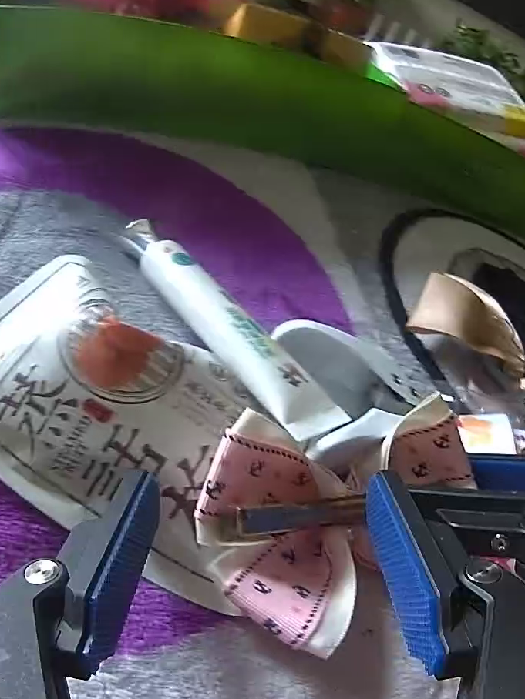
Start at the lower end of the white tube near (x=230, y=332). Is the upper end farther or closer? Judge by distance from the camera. farther
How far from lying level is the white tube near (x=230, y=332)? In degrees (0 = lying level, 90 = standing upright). 7 degrees
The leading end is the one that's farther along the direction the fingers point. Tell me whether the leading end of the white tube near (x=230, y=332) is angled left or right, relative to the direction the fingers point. left
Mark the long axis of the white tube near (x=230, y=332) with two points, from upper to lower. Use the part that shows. (x=128, y=225) and (x=332, y=438)
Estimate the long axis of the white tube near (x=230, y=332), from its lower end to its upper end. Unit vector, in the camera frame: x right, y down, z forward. x=-0.63, y=-0.64, z=0.44
